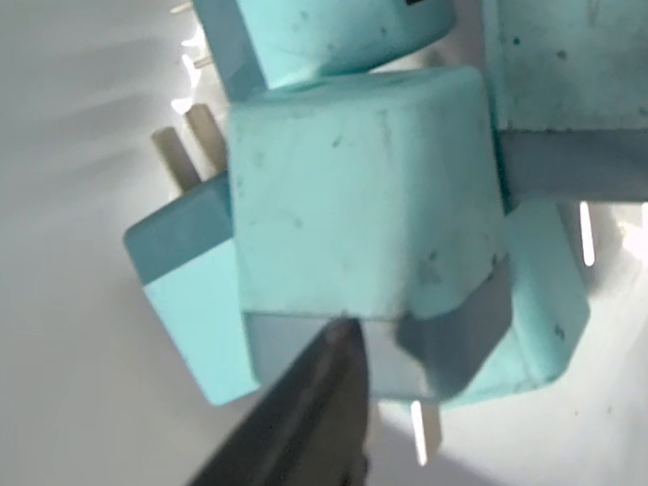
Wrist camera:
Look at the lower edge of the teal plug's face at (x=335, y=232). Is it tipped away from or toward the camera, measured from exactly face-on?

Away.

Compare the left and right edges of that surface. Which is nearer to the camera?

Right.

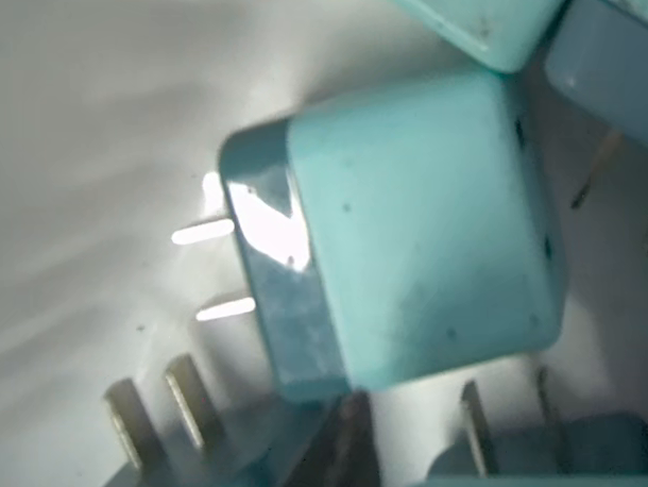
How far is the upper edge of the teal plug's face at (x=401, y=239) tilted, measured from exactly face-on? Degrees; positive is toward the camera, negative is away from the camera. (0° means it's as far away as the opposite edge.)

18

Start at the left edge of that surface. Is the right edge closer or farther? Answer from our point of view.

Closer.

